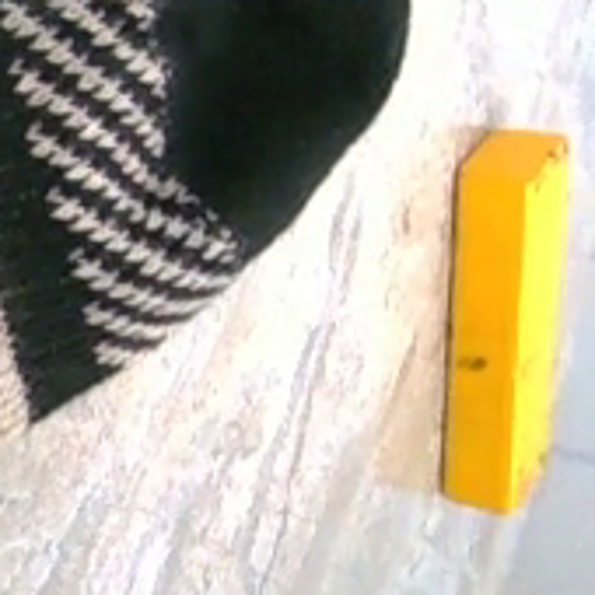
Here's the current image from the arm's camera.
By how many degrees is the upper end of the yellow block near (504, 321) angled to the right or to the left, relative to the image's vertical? To the right by 4 deg.
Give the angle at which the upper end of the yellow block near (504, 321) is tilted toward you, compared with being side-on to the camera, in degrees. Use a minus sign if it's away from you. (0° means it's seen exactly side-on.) 27
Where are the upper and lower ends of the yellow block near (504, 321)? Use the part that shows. (517, 133) and (490, 511)
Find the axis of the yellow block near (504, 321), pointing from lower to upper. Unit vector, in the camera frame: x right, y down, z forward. [0.04, -0.90, -0.44]
